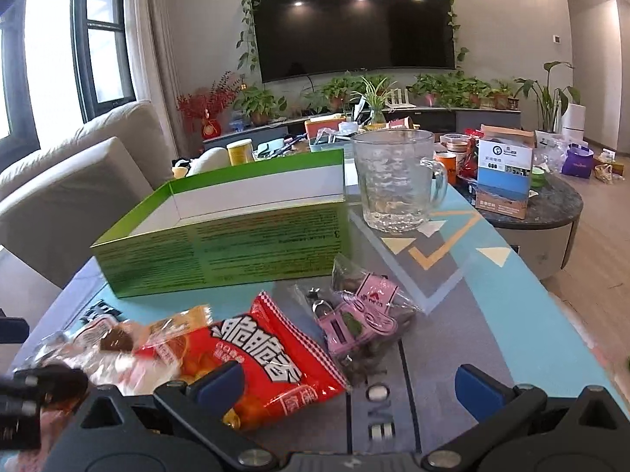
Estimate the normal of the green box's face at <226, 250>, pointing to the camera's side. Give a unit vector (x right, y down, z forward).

x=-0.09, y=0.41, z=-0.91

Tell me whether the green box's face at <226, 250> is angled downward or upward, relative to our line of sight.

Down.

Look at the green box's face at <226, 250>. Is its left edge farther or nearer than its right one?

Farther.

